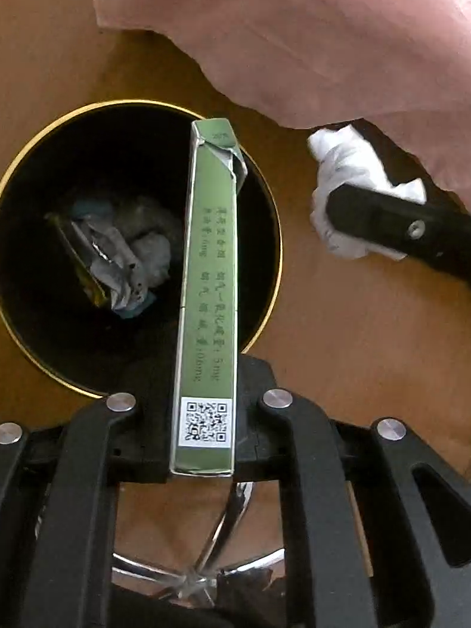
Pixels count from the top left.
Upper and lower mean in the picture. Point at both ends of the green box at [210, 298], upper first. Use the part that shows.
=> [215, 118] and [202, 477]
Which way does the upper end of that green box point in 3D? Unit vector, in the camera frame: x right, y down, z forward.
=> x=0.00, y=-0.94, z=0.34
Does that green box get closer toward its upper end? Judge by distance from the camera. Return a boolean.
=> false
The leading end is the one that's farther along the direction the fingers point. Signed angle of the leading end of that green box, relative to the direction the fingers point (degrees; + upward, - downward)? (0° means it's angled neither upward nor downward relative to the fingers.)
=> 44
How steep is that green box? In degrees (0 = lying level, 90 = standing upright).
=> 29 degrees
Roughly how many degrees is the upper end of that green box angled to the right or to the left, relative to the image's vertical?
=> 2 degrees right
